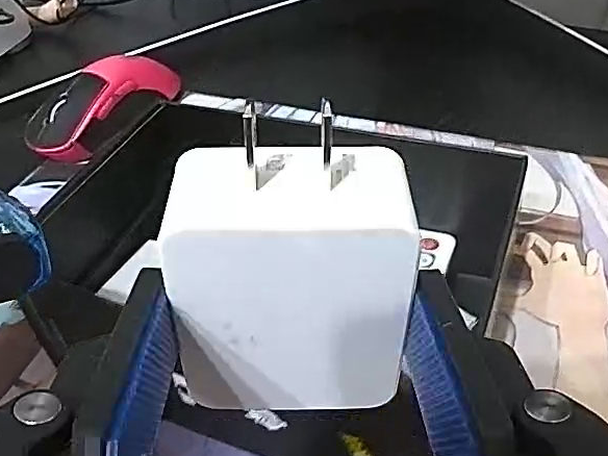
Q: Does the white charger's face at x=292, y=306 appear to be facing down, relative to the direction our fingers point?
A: Yes.
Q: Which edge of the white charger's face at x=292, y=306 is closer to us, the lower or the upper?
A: Upper.
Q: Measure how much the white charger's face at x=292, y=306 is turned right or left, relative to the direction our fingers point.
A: 5 degrees left.
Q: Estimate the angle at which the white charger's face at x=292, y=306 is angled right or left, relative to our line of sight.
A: 6 degrees left.
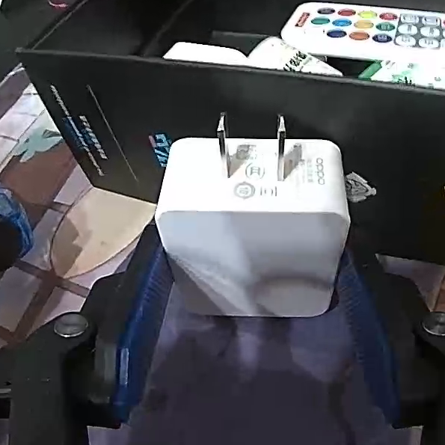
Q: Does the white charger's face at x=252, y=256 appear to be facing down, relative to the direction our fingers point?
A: Yes.
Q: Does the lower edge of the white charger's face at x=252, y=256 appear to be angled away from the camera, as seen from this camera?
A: Yes.
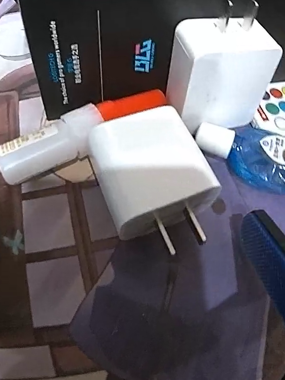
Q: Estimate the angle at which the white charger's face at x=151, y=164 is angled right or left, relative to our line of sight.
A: 6 degrees right.
